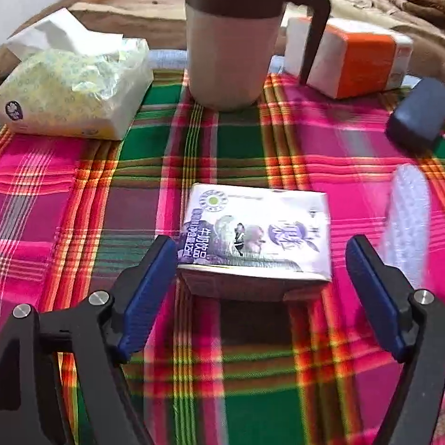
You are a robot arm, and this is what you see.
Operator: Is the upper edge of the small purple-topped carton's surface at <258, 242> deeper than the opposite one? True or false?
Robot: true
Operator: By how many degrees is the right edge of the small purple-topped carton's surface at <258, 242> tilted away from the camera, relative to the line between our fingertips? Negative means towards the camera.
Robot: 7
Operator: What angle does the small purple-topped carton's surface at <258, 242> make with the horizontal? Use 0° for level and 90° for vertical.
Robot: 2°
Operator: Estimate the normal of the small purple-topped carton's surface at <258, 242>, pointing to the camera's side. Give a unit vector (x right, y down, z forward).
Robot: x=0.03, y=-0.56, z=-0.83
